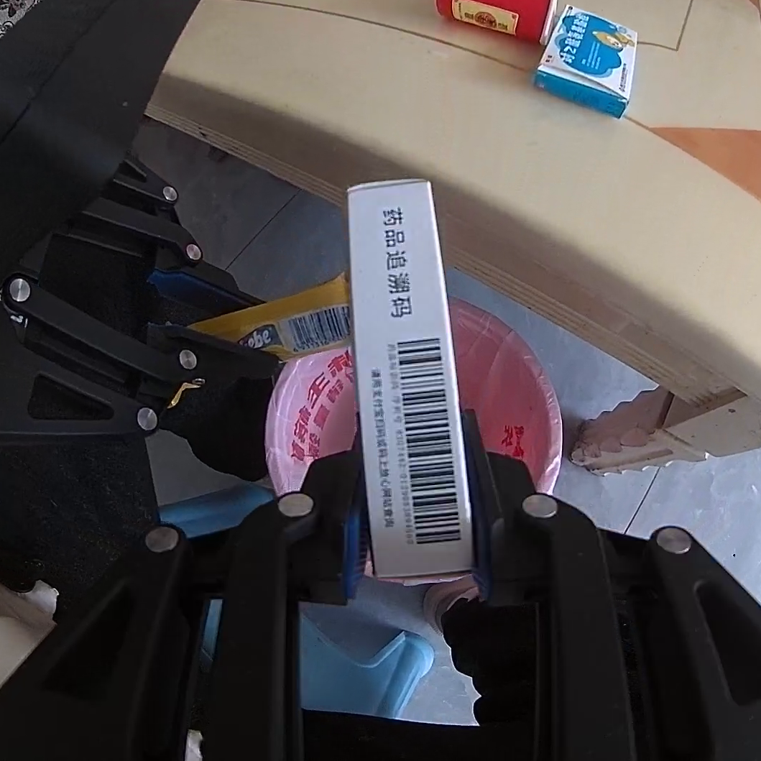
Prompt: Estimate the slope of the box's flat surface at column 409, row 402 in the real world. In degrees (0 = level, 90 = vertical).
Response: 6 degrees

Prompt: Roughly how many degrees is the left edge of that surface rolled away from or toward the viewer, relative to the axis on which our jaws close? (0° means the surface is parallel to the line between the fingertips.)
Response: 3 degrees away

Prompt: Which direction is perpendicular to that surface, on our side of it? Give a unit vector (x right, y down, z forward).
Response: [-0.13, -0.14, -0.98]

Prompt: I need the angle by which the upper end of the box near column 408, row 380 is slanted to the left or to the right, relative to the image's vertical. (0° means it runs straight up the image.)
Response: 7 degrees left

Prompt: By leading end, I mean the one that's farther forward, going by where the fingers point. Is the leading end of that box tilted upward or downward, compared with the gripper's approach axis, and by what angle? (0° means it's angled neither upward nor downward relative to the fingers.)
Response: 58 degrees up

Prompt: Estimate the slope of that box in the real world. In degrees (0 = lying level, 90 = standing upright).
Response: 6 degrees

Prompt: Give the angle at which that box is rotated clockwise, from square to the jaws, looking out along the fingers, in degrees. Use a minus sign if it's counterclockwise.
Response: -9

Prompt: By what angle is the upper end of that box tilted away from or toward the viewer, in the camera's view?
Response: 11 degrees away

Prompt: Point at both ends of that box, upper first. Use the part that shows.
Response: column 385, row 181 and column 433, row 576

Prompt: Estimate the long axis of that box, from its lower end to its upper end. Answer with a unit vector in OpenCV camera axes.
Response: [-0.11, -0.98, 0.16]

